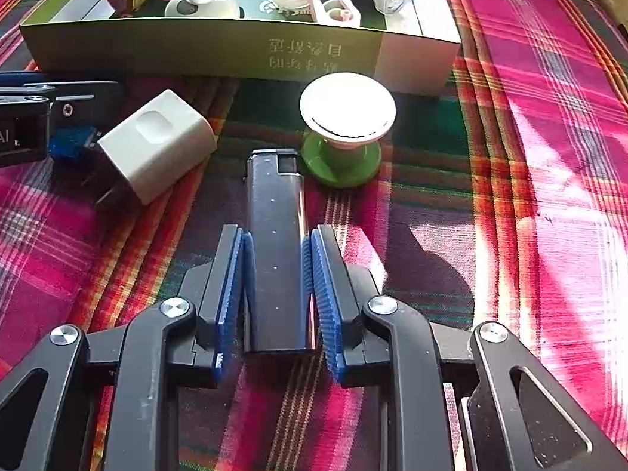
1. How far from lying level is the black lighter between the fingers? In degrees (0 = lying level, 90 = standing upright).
2°
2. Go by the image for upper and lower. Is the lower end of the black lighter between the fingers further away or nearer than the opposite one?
nearer
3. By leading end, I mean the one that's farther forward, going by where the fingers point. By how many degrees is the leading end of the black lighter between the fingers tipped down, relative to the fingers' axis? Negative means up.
-38
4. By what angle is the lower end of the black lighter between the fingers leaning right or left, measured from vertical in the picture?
2° right
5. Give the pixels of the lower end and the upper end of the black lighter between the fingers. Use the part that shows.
[282, 354] and [275, 149]
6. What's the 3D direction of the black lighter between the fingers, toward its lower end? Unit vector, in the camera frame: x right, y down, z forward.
[0.08, 0.92, -0.38]
